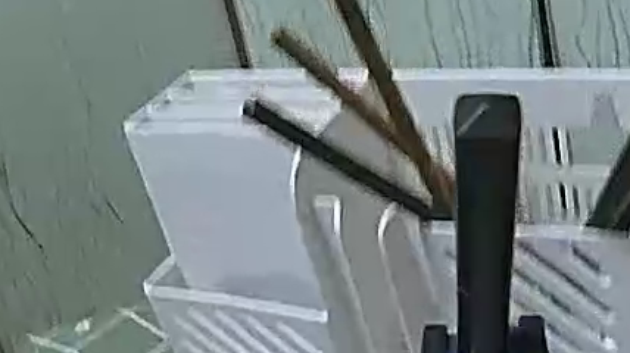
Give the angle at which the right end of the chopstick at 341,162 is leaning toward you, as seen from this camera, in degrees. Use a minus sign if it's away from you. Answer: -29
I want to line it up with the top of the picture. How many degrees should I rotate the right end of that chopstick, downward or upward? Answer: Turn it up by 31 degrees.
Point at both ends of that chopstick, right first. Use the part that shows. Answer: 439,220 and 243,104
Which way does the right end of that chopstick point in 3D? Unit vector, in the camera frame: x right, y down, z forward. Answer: x=0.77, y=0.44, z=0.46
